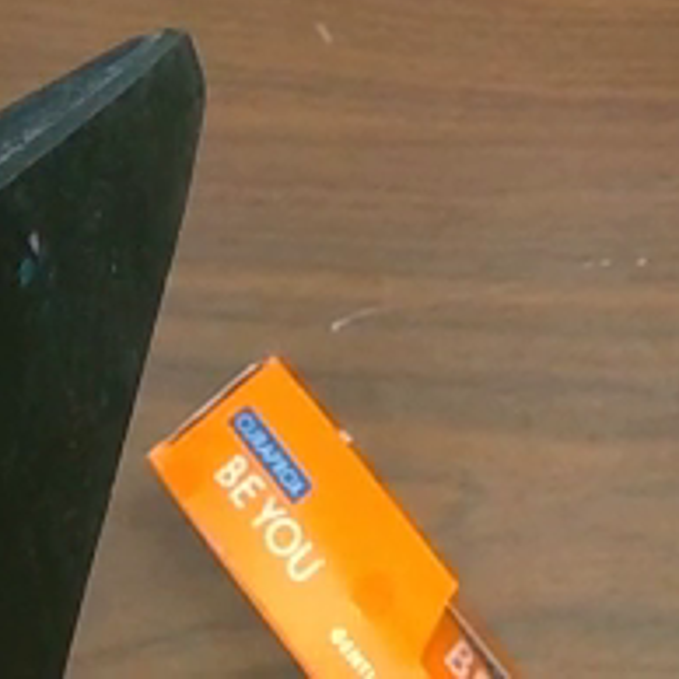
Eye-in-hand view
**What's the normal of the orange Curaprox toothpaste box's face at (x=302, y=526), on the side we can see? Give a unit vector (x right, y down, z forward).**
[0.05, -0.20, -0.98]

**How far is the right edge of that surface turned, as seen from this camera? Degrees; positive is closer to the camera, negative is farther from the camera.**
-2

